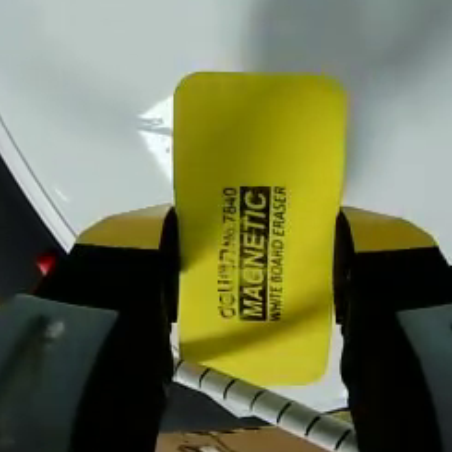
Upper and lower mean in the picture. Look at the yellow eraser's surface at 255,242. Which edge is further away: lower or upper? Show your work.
Normal (right, down, forward): [-0.04, 0.33, -0.94]
Result: Lower.
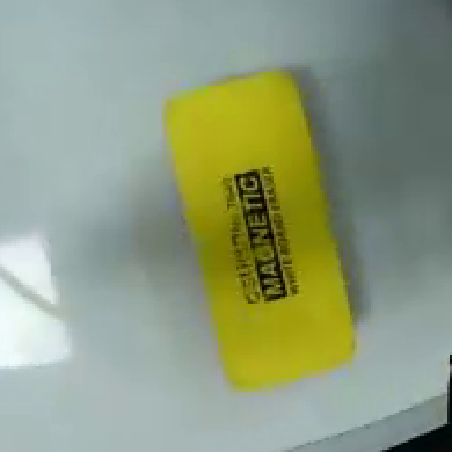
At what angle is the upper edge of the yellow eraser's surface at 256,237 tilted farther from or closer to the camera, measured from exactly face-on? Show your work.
Normal (right, down, forward): [0.04, 0.06, -1.00]
Result: 5° closer.
